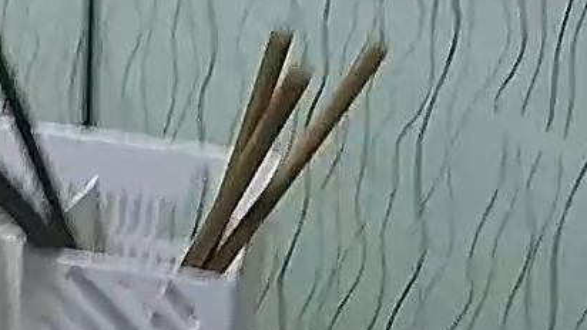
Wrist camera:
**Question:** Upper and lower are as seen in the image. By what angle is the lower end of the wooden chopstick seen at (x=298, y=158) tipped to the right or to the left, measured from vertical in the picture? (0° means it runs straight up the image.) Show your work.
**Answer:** Ends: lower (x=214, y=272); upper (x=381, y=44)
Result: 36 deg left

